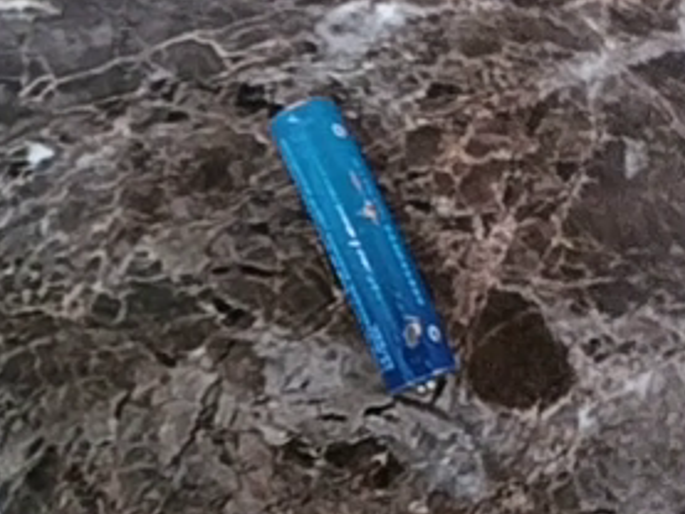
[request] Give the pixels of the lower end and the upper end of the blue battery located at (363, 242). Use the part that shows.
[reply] (425, 382) and (294, 105)
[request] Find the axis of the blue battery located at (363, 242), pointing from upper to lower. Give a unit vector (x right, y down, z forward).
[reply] (0.41, 0.89, -0.19)
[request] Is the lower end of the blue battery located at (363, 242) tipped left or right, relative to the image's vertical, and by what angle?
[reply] 25° right
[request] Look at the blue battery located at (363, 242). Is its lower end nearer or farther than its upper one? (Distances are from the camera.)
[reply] nearer
